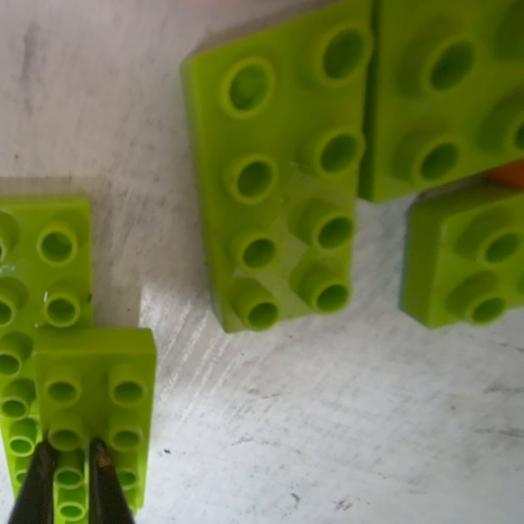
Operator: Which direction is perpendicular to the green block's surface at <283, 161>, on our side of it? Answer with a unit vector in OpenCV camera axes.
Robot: [0.48, 0.36, -0.80]
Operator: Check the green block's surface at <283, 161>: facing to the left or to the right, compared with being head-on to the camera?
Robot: Right
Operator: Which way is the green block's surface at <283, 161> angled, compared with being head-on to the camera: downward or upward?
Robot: Down
